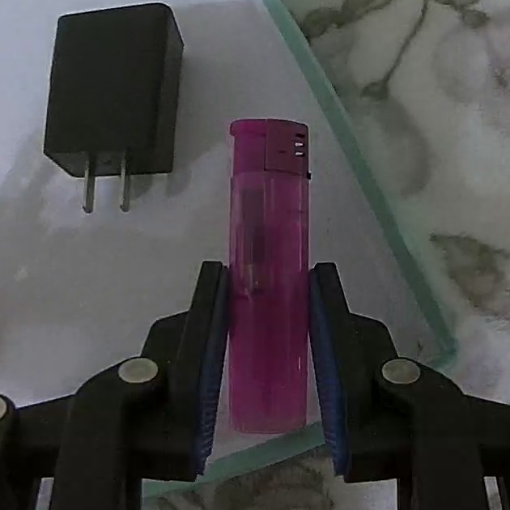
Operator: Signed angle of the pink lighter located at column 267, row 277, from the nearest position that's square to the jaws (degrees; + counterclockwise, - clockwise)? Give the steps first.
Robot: Ends: upper column 265, row 118; lower column 269, row 434
Axis, lower to upper (right, down, forward): x=-0.01, y=-1.00, z=0.02
Fingers: x=0.01, y=-0.46, z=0.89
Result: 1
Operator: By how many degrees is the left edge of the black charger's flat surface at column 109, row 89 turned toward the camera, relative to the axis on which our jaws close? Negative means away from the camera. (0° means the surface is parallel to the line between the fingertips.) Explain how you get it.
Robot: Normal (right, down, forward): x=-0.07, y=-0.09, z=-0.99
Line between the fingertips: x=1.00, y=0.00, z=-0.01
Result: -4
